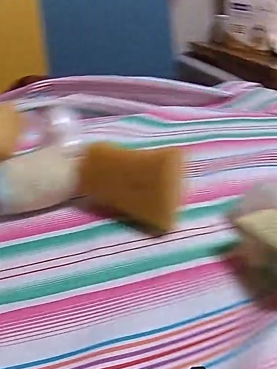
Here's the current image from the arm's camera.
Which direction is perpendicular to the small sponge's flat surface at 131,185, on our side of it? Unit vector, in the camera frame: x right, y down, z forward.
(-0.39, 0.04, -0.92)
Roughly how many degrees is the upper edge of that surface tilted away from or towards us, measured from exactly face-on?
3° towards
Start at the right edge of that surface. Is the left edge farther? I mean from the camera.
yes
